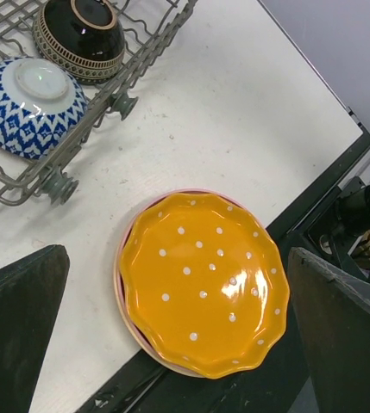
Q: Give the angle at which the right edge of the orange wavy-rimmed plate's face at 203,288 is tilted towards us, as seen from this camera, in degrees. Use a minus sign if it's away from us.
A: -28
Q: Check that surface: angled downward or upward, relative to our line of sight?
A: up
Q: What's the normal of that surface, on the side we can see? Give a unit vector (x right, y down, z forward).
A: (0.41, -0.41, -0.81)
